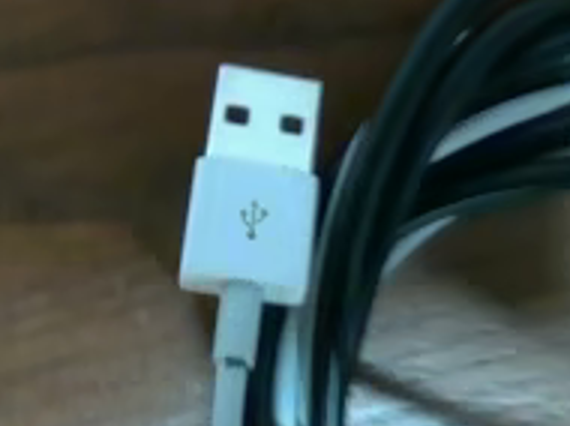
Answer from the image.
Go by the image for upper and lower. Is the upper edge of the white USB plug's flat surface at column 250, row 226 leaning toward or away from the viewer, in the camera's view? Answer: Away from the viewer
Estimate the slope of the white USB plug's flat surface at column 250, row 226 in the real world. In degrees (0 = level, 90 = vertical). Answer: 20°
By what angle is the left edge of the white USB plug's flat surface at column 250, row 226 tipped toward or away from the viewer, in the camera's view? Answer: 3° toward the viewer
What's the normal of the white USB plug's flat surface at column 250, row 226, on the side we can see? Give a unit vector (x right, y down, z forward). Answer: [0.09, -0.23, -0.97]
